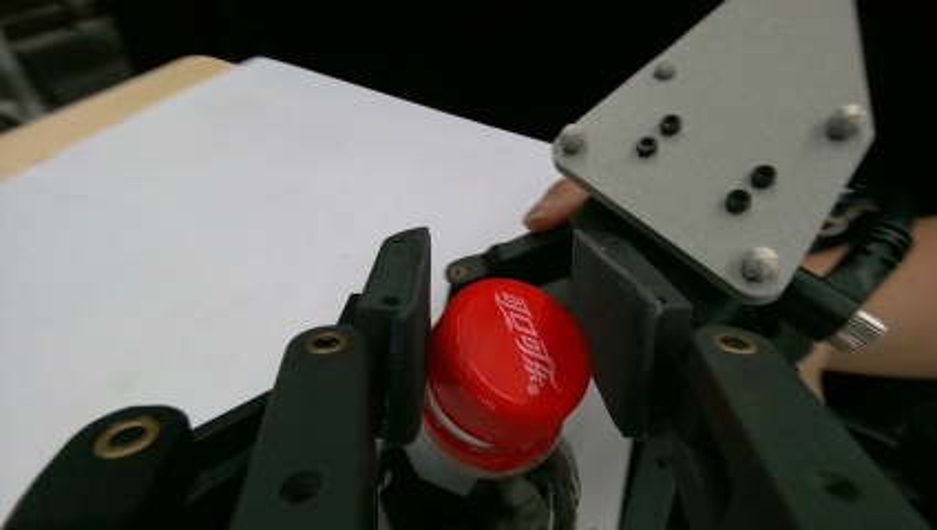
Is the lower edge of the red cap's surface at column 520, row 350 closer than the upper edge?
yep
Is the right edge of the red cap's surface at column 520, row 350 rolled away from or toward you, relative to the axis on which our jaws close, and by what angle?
13° away
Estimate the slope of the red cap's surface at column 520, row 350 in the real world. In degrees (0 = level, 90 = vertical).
8°
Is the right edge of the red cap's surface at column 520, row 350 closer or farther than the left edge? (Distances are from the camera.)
farther
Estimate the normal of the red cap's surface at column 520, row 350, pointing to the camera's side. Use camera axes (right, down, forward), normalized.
x=0.22, y=-0.59, z=-0.78
